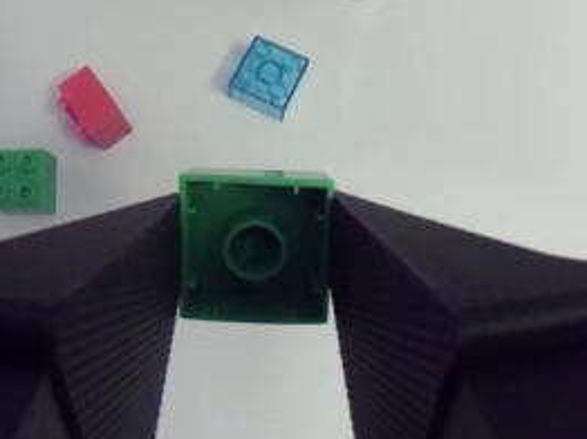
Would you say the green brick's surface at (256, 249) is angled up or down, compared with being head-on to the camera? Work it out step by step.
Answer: Normal (right, down, forward): (0.07, 0.29, -0.96)
Result: Down
